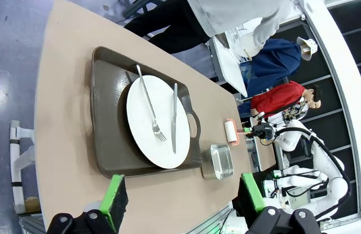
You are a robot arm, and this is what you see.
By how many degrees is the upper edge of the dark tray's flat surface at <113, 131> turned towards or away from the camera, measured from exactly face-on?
16° away from the camera

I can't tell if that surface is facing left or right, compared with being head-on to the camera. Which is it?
right

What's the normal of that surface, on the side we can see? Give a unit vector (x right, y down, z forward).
[0.78, -0.27, -0.57]

